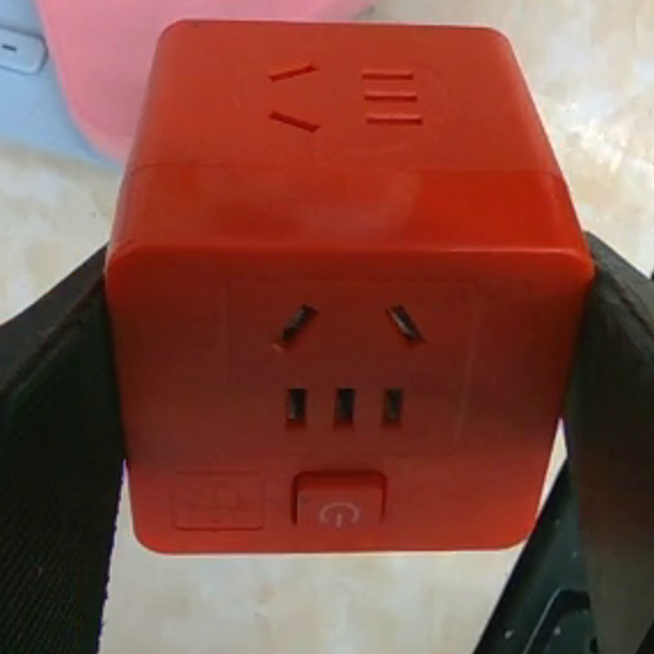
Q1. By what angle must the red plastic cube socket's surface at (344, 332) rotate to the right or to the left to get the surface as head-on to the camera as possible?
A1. Turn it 4° to the left.

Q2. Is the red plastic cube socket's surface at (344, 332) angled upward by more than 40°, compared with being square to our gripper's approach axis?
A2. No.

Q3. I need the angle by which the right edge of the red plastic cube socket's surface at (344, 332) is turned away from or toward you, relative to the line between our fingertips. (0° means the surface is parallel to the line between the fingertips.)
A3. 4° away from me.

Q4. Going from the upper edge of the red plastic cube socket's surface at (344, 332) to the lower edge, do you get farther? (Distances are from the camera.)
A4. Yes.

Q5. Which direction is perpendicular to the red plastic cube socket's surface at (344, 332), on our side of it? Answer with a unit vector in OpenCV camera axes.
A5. (0.04, 0.63, -0.78)

